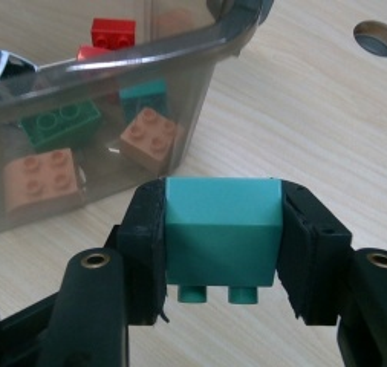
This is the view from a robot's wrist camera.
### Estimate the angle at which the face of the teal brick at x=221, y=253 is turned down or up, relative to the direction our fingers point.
down by 3°

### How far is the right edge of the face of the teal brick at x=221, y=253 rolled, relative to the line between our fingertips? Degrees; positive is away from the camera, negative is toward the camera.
-3

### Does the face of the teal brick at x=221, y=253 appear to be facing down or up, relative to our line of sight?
down

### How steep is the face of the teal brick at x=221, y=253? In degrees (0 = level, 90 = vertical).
47°

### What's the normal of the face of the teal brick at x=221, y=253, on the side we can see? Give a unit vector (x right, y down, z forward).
[-0.03, 0.36, -0.93]

